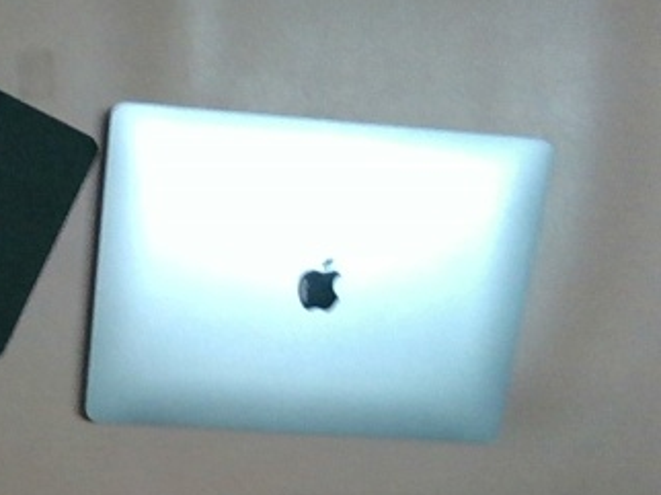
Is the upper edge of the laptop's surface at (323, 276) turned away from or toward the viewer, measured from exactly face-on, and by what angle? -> toward the viewer by 4 deg
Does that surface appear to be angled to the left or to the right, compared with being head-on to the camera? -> to the right
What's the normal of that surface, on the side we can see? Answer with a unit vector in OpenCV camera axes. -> x=0.43, y=0.03, z=-0.90
